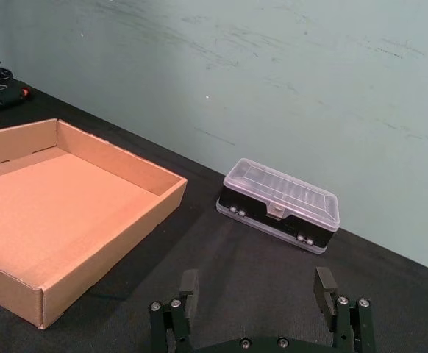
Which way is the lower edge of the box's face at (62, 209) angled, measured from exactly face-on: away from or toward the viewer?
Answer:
Toward the viewer
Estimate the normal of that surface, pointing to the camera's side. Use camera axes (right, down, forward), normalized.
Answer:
[0.27, -0.85, -0.46]
